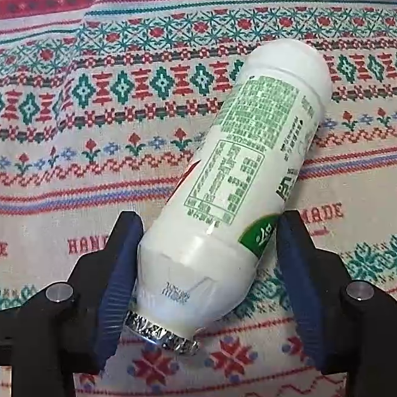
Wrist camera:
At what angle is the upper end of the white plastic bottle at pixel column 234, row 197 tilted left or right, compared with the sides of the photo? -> 26 deg right
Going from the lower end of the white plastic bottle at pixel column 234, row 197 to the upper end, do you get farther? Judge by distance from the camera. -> yes
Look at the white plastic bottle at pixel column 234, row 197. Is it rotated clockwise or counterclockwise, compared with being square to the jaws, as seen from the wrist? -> clockwise
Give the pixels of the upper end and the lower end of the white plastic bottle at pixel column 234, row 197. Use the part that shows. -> column 306, row 44 and column 156, row 345
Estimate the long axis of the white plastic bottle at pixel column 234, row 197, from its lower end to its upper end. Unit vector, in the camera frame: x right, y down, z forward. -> x=0.46, y=-0.85, z=0.26
